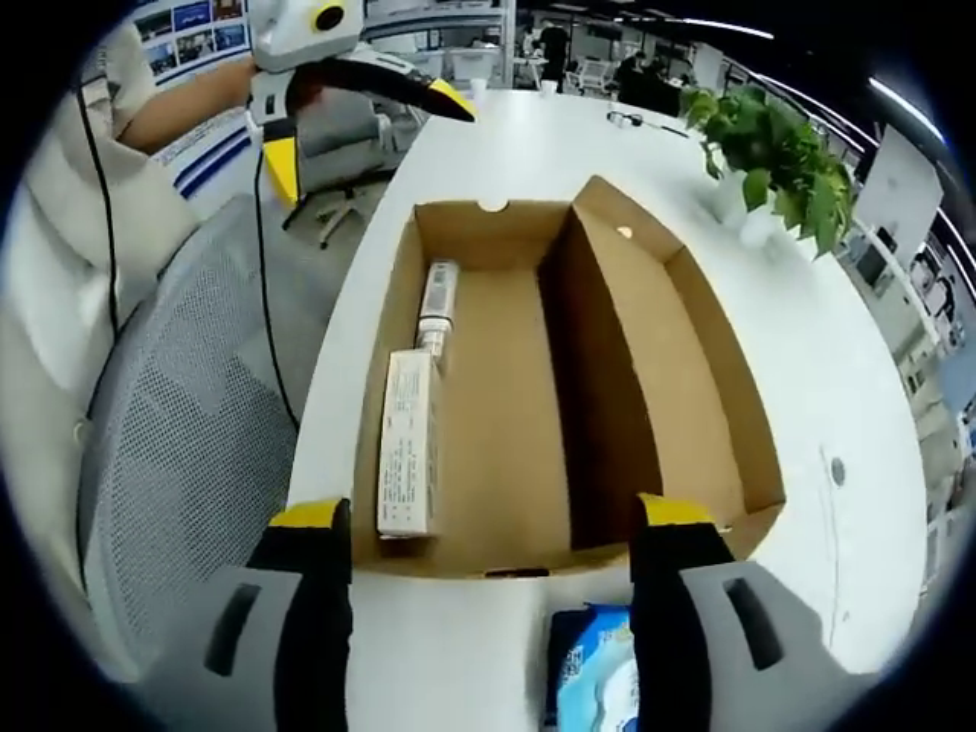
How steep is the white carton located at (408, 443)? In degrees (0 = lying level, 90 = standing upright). 1 deg
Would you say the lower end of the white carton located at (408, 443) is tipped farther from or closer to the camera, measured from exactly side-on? closer to the camera
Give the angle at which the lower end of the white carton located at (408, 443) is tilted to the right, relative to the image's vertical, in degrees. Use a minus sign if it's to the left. -2
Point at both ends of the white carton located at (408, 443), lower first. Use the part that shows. (408, 537) and (413, 349)
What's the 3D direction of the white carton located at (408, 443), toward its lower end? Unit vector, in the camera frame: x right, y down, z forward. [0.06, 0.86, -0.51]
